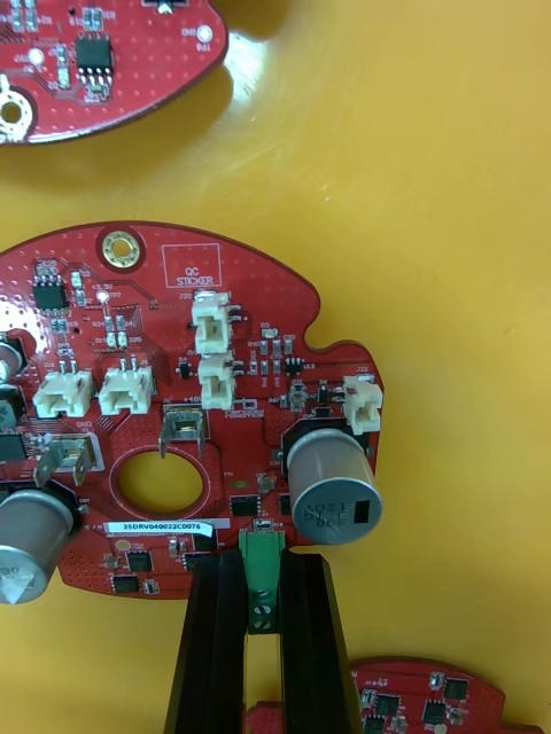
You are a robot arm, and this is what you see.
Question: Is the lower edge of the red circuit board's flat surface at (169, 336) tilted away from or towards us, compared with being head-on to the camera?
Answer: Away

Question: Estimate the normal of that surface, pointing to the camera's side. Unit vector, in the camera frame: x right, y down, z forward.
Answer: x=0.05, y=0.41, z=-0.91

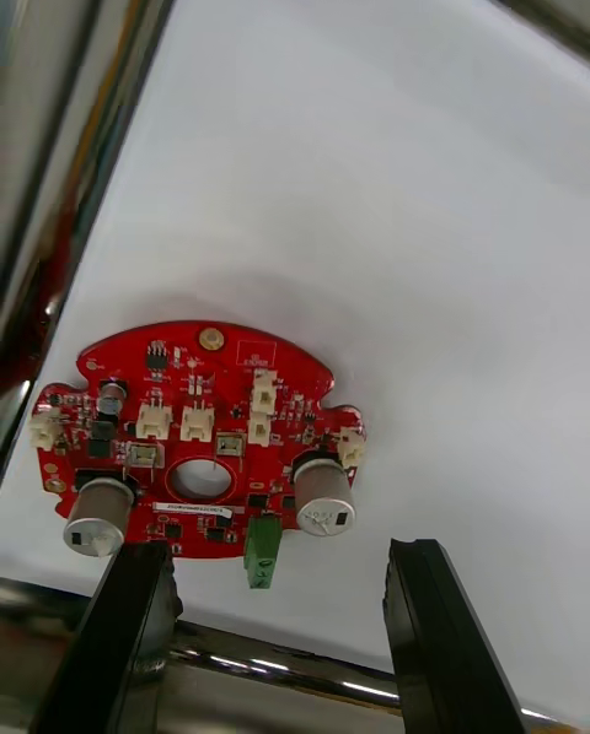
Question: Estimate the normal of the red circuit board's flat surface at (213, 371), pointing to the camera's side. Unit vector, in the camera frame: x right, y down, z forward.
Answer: x=0.10, y=0.57, z=-0.82

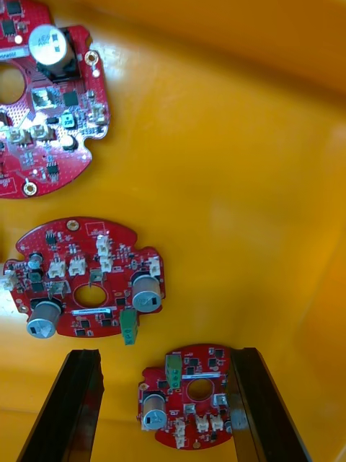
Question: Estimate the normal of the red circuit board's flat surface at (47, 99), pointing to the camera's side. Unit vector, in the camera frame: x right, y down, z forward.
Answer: x=0.11, y=0.19, z=-0.97

